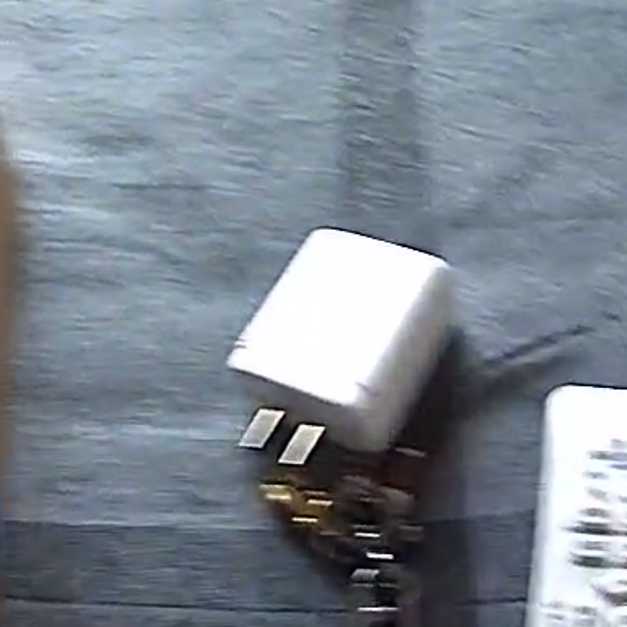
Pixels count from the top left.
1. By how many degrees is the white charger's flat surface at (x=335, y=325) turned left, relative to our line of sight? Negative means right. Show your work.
Normal (right, down, forward): [-0.27, -0.56, -0.78]
Result: 18
